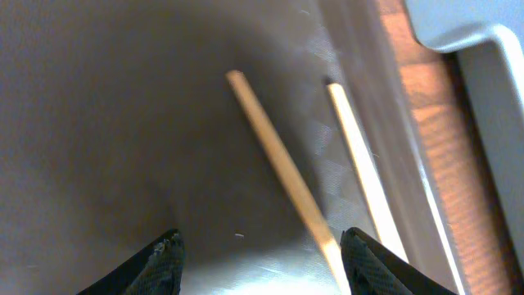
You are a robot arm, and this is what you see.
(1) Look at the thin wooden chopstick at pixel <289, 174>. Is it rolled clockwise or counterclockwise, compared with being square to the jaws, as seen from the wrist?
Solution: counterclockwise
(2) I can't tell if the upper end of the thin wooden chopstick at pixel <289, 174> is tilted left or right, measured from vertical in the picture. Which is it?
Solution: left
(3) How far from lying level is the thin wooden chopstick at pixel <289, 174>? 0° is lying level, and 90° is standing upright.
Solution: 0 degrees
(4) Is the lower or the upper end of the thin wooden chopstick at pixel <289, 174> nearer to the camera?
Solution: the upper end
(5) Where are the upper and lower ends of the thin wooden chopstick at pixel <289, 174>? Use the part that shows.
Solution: <231, 70> and <353, 291>
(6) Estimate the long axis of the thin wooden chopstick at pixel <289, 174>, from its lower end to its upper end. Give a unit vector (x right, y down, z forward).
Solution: x=-0.48, y=-0.87, z=-0.10
